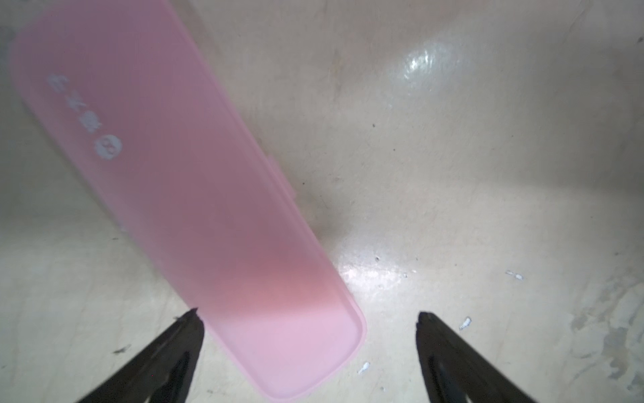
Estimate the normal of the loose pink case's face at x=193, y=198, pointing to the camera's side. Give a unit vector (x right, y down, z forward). [0.22, 0.12, -0.97]
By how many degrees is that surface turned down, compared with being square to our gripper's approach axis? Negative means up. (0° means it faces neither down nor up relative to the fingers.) -21
